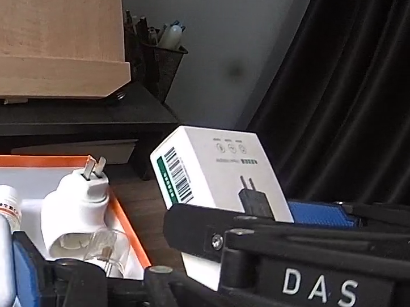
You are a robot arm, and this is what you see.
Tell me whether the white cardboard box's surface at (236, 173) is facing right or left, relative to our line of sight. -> Right
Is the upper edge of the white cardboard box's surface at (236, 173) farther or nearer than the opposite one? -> Farther
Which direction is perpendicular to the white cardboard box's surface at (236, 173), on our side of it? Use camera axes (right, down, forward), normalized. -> [0.61, -0.56, -0.56]
